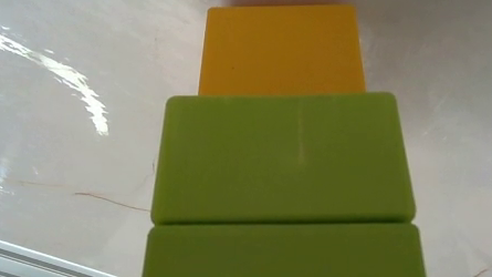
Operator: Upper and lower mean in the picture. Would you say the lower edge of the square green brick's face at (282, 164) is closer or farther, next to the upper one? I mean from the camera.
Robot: Closer.
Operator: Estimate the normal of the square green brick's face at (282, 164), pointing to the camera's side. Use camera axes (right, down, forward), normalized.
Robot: (-0.09, -0.53, -0.84)
